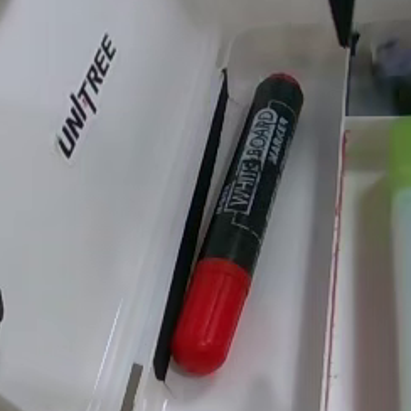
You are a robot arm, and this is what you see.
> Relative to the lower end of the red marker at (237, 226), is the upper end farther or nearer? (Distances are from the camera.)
Farther.
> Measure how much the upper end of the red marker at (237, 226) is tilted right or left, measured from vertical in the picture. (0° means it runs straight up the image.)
Right by 18 degrees.
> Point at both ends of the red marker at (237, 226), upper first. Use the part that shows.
(286, 74) and (189, 372)
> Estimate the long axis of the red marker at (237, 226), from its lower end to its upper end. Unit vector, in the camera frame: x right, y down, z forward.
[0.27, -0.74, 0.62]
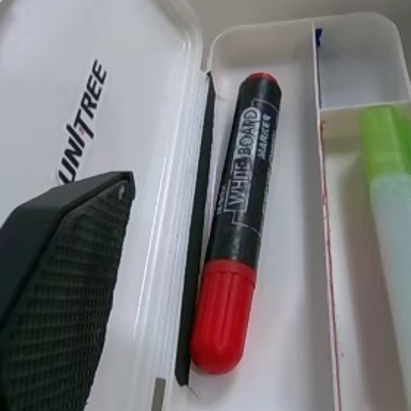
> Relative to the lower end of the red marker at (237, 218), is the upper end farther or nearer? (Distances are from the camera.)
Farther.
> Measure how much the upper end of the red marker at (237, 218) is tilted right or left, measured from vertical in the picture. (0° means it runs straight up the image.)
Right by 10 degrees.
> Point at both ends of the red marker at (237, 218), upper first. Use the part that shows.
(263, 72) and (210, 373)
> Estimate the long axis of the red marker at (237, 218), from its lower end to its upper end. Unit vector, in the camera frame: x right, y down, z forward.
[0.18, -0.83, 0.52]
